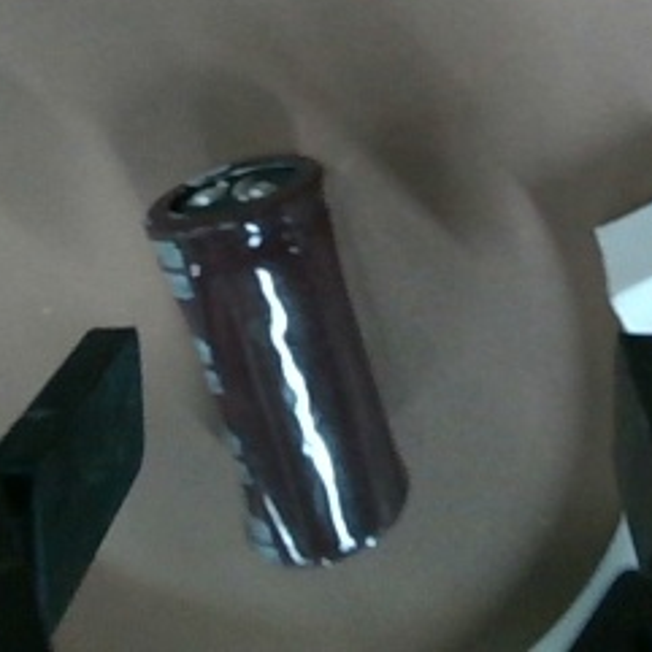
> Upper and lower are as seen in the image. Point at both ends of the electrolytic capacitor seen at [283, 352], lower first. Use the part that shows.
[341, 558] and [231, 163]
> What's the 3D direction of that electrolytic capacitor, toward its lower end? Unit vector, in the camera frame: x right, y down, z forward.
x=0.25, y=0.87, z=0.42
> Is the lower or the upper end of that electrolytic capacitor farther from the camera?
lower
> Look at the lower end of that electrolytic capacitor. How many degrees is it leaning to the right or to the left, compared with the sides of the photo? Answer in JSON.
{"direction": "right", "degrees": 16}
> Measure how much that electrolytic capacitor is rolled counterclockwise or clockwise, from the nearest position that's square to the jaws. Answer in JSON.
{"direction": "CCW", "degrees": 12}
